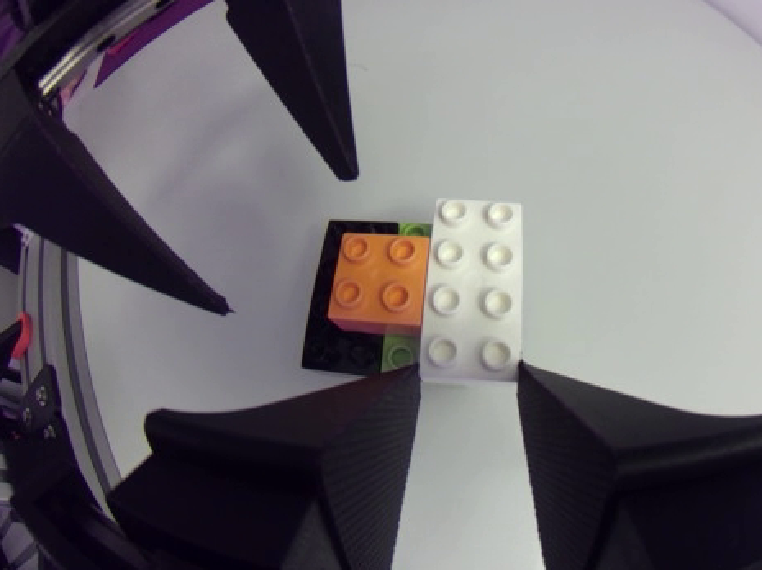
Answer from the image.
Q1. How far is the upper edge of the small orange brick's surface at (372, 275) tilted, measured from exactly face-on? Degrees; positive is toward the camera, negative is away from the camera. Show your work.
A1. Normal (right, down, forward): [-0.21, -0.31, -0.93]
Result: -20

